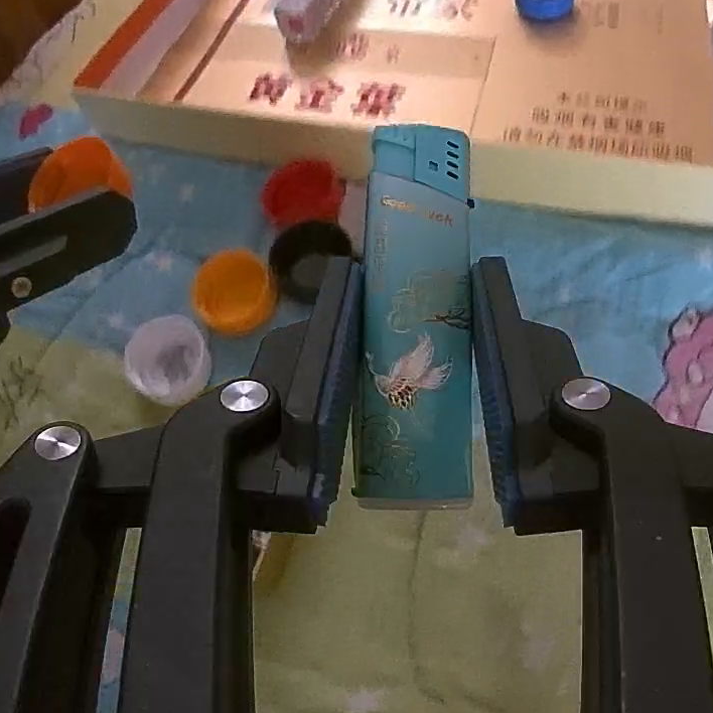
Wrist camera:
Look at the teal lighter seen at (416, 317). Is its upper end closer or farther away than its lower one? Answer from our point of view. farther away
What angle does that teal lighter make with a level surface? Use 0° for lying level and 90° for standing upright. 11°
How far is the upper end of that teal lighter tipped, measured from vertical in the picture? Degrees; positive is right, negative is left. 1
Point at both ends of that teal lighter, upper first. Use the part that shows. (420, 125) and (413, 508)
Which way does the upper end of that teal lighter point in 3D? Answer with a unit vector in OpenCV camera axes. [0.05, -0.98, 0.20]
